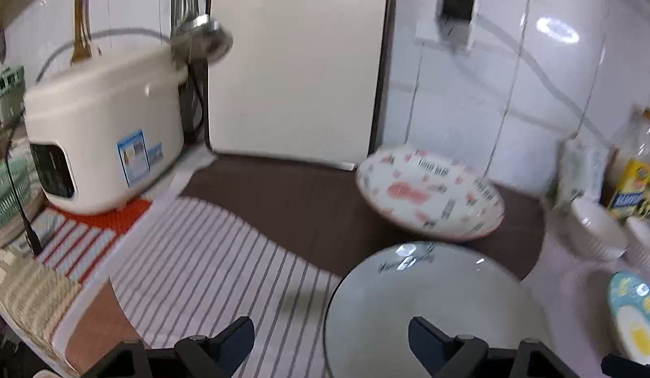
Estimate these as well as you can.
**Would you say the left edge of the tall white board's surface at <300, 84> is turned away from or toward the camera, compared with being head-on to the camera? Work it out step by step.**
Normal (right, down, forward): [-0.22, 0.37, -0.91]
Result: Away from the camera.

